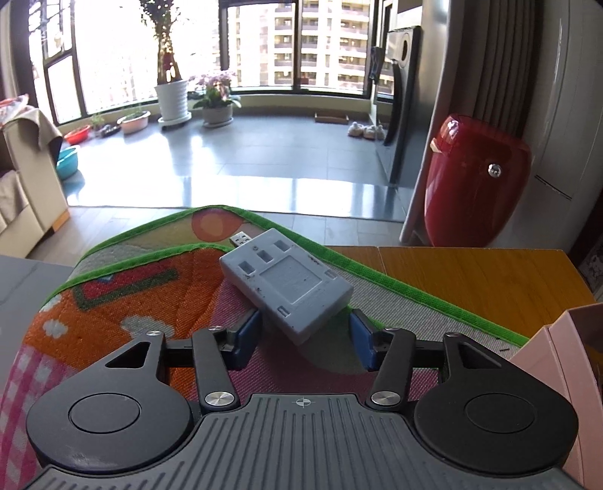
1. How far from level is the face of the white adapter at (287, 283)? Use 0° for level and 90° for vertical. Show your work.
Normal (right, down, forward): (0.06, -0.67, -0.74)
Up: (0.05, -0.77, -0.63)
Result: 8°
